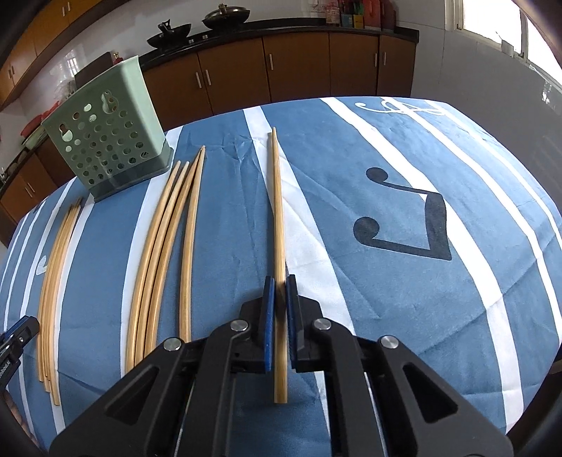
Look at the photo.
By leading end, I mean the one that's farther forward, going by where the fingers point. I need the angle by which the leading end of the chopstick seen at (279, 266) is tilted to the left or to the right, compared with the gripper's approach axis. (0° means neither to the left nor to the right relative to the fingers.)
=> 2 deg left.
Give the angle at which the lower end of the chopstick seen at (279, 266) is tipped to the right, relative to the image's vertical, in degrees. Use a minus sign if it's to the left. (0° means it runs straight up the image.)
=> 2
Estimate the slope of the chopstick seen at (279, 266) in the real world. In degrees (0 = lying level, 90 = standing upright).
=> 1 deg.
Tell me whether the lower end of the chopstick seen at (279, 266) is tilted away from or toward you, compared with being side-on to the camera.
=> Toward.
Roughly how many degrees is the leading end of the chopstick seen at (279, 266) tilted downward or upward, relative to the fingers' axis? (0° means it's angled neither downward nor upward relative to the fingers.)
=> 37 deg up.
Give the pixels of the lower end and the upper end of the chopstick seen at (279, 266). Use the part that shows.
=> (284, 403) and (275, 127)
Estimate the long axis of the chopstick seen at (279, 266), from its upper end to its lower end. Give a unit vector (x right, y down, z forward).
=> (0.03, 0.78, -0.62)
